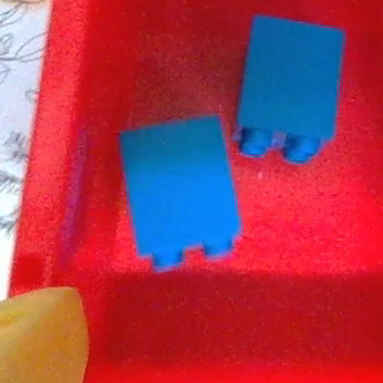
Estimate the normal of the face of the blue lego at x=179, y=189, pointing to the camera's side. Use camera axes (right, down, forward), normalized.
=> x=0.01, y=-0.10, z=-1.00
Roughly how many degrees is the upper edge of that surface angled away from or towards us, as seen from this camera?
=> away by 6 deg
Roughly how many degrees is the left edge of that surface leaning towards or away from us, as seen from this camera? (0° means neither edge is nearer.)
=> 0 deg
